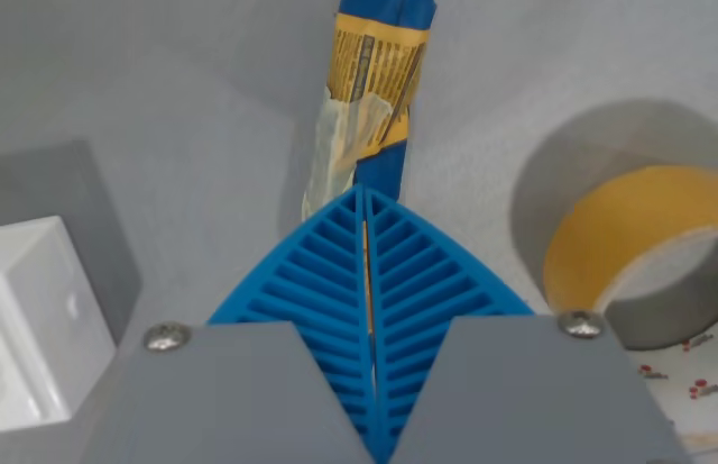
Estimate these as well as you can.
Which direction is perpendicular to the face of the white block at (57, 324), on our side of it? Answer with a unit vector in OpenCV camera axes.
x=0.98, y=-0.17, z=-0.13
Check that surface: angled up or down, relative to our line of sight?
Up.
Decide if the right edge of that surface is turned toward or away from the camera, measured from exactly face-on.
Away from the camera.
